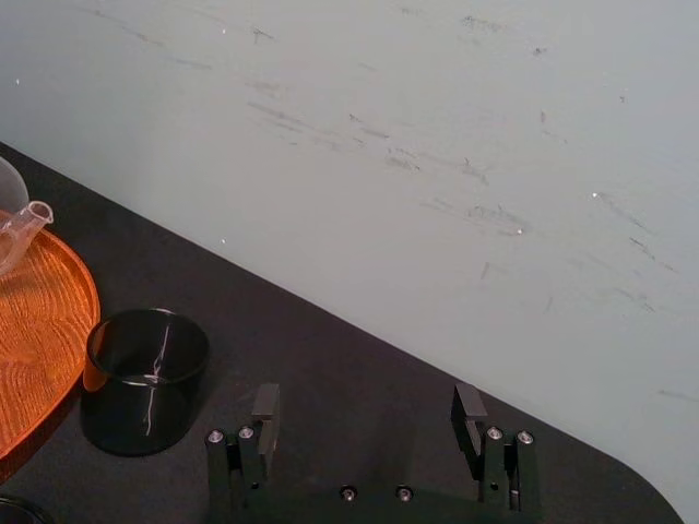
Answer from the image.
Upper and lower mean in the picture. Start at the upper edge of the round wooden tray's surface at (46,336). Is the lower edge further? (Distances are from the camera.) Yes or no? no
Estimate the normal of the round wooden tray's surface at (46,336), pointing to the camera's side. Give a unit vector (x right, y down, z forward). (0.32, -0.84, -0.43)
